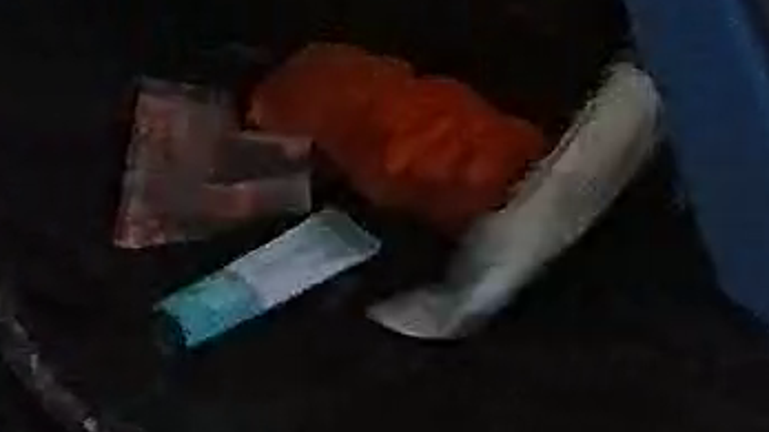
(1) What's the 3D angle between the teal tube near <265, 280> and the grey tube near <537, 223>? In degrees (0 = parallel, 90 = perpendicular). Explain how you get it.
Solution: Ends: left <160, 333>; right <369, 224>
Axis, right to left (right, down, forward): [-0.70, 0.41, -0.59]
Other ends: upper <658, 84>; lower <410, 355>
Other axis, lower to upper: [0.67, -0.71, 0.22]
Result: 27 deg.
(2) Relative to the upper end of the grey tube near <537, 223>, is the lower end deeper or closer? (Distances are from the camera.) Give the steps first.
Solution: Ends: lower <410, 355>; upper <658, 84>
Axis, upper to lower (right, down, forward): [-0.67, 0.71, -0.22]
Result: Closer.
